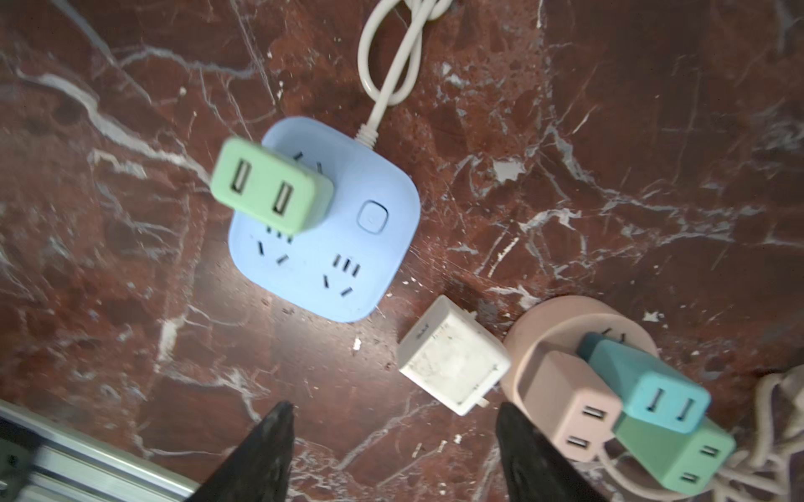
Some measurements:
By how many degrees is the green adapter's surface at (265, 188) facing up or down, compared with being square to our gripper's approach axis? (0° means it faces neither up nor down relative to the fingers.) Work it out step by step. Normal (right, down, forward): (0.05, 0.21, -0.98)
Fingers: (-0.04, -0.44, 0.90)
Result: 14 degrees up
